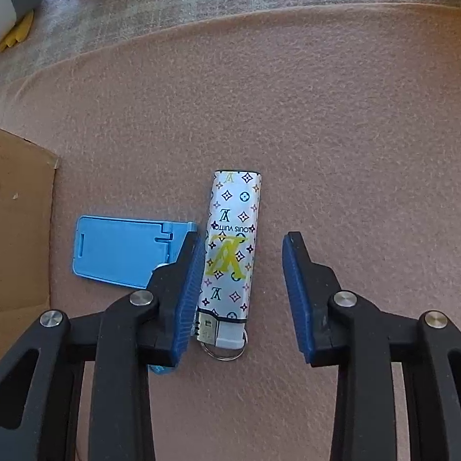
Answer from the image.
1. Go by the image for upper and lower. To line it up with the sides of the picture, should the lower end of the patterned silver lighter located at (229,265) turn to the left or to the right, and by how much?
Turn it 6 degrees right.
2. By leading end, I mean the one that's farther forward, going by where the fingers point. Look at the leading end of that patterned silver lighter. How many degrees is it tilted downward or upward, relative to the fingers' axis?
58 degrees up.
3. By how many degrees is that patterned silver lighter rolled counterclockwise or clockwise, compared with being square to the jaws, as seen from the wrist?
6 degrees CW.
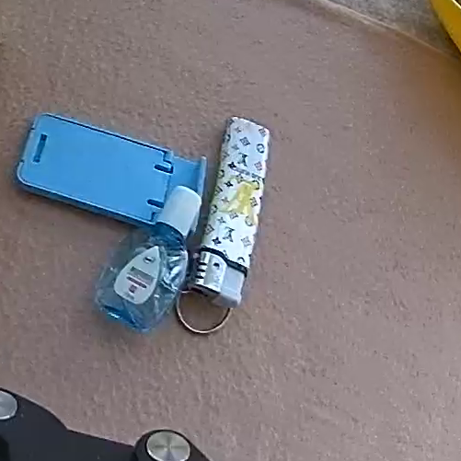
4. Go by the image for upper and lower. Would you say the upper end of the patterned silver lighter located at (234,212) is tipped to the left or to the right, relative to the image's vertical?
Right.
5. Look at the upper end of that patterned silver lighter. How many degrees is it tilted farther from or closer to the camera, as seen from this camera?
29 degrees farther.
